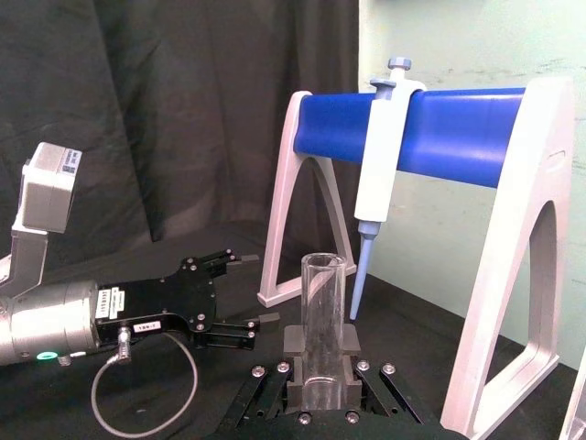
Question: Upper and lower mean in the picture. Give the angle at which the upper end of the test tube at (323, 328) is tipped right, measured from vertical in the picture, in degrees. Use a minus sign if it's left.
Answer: -1

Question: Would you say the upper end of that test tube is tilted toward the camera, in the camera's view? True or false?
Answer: True

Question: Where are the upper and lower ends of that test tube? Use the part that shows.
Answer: (322, 253) and (325, 411)

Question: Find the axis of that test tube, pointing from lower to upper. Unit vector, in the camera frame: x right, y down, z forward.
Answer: [-0.03, -0.98, -0.18]

